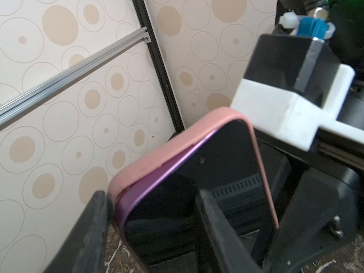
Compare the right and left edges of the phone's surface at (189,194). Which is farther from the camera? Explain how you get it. Normal (right, down, forward): [0.54, 0.40, -0.74]
Result: right
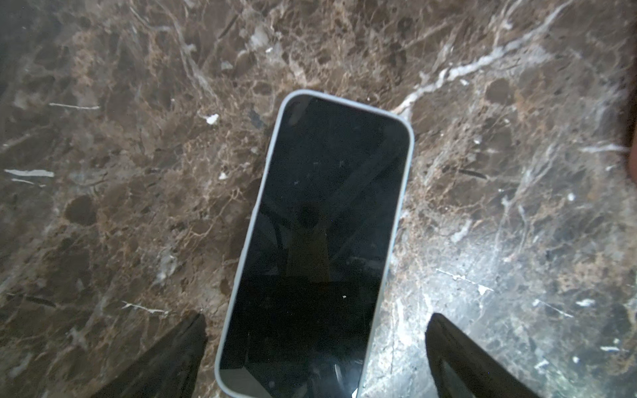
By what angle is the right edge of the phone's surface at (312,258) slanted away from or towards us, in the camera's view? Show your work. Normal (right, down, forward): [0.03, -0.03, -1.00]
Result: 0 deg
